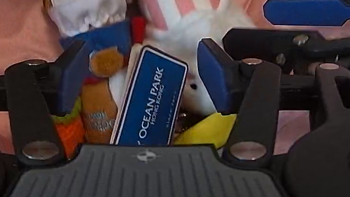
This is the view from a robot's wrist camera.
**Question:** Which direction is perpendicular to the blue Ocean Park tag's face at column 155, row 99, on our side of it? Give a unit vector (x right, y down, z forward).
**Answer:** [0.49, 0.02, -0.87]

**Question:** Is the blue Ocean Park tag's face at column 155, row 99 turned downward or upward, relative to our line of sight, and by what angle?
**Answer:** 2 deg downward.

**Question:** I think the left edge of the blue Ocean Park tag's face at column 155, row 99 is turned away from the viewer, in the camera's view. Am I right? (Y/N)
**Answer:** N

